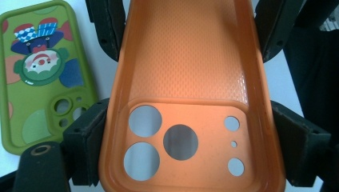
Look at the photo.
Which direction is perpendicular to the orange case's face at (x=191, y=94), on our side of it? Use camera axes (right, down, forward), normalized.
(-0.01, -0.41, -0.91)
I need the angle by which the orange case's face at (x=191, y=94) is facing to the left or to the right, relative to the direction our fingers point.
to the left by 1 deg
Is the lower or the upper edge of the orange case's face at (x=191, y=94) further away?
the upper edge
